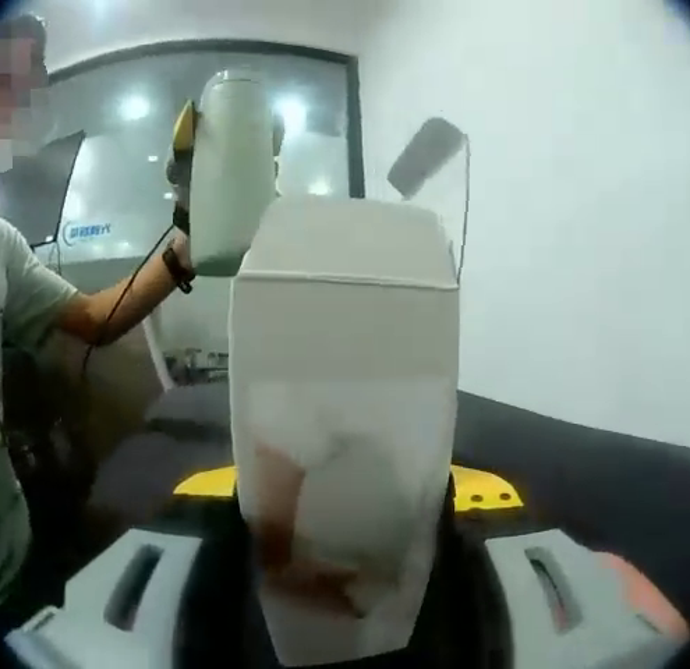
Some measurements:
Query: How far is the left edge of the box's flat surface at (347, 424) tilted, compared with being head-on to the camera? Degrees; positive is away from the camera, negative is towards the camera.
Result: -8
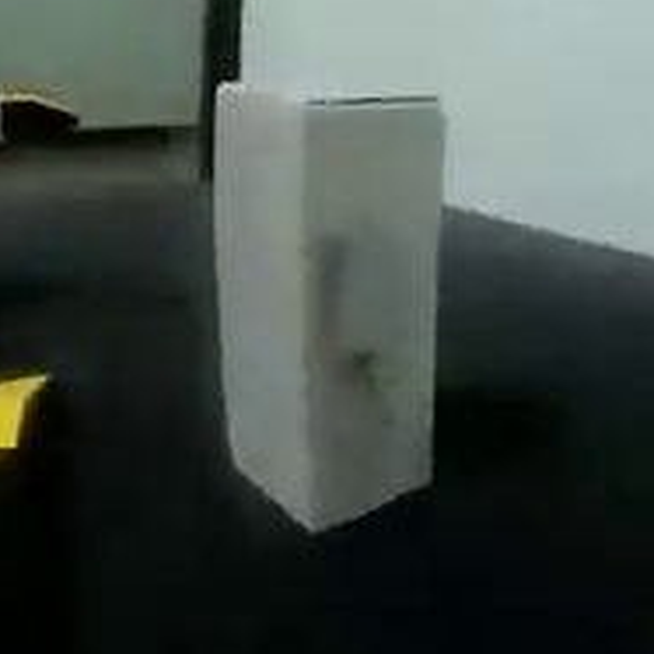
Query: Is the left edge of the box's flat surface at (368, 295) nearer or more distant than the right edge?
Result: nearer
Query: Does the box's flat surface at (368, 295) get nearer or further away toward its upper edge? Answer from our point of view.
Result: nearer
